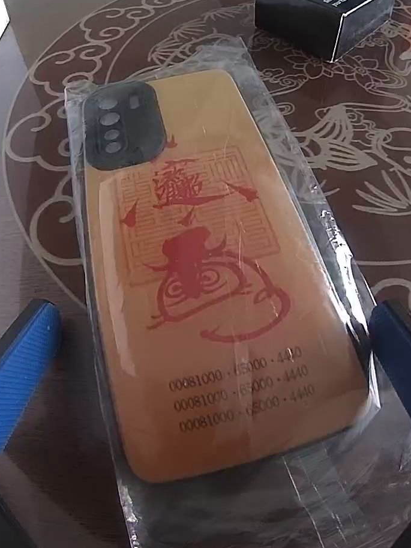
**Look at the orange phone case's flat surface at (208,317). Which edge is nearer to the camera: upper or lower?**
The lower edge

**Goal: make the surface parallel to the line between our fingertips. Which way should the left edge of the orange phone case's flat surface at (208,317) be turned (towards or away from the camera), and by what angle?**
Turn it towards the camera by 1 degree

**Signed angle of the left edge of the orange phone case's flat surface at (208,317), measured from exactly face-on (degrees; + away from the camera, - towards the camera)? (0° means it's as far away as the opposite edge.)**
1

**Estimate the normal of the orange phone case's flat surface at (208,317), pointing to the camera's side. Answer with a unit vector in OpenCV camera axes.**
x=-0.02, y=-0.42, z=-0.91

